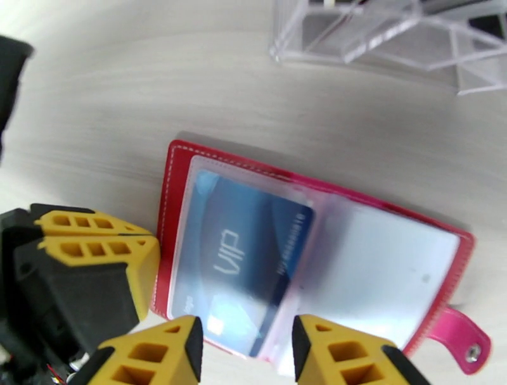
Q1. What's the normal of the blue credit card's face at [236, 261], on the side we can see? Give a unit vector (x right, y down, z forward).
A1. (-0.27, 0.12, -0.96)

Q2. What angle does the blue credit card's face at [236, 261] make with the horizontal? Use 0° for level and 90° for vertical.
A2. 3°

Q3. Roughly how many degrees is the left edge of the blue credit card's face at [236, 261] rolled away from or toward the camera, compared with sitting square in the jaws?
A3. 16° away from the camera

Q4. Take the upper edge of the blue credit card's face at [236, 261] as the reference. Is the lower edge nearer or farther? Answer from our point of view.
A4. farther

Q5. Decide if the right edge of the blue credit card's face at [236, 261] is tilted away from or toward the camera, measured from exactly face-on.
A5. toward the camera

